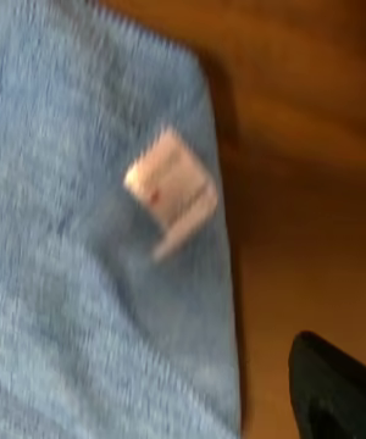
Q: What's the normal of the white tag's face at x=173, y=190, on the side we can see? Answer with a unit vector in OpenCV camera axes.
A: [0.05, 0.06, -1.00]
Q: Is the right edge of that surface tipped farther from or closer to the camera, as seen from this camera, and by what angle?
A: farther by 1 deg
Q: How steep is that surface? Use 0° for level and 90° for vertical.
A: 0 deg
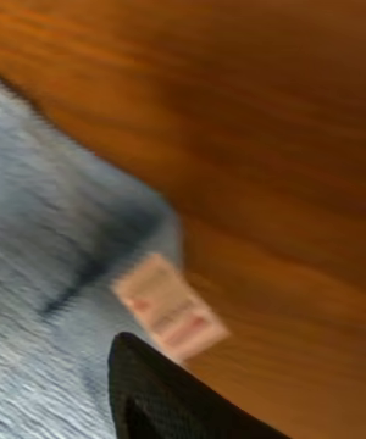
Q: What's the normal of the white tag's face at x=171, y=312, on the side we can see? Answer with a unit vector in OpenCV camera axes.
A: [0.44, -0.06, -0.89]
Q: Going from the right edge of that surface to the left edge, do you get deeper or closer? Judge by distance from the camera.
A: closer
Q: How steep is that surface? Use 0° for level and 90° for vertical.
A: 0 deg
